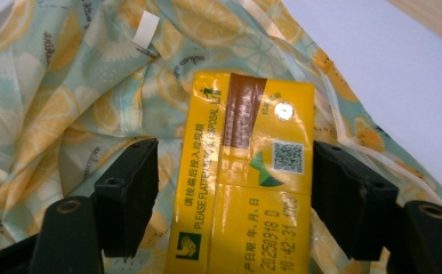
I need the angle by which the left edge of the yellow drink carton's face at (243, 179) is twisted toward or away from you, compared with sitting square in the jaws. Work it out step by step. Normal (right, down, forward): [0.09, -0.24, -0.97]
Line between the fingertips: [1.00, 0.01, 0.06]
Result: Toward me by 2 degrees.
